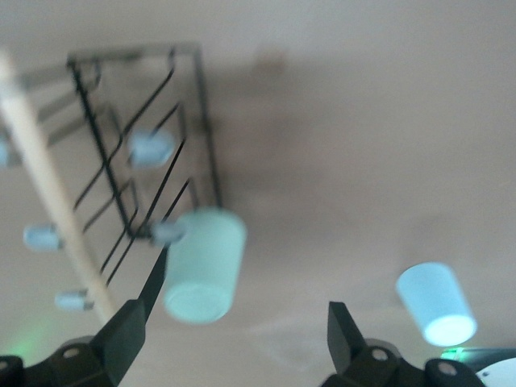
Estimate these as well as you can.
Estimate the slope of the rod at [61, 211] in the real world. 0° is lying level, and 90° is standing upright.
2°

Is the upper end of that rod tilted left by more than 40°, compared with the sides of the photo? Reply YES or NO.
NO

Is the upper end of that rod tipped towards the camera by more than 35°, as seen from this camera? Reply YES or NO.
NO

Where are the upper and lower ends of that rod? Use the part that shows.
[4, 87] and [111, 319]

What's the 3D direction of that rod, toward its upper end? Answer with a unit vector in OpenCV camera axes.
x=-0.10, y=-0.88, z=-0.46

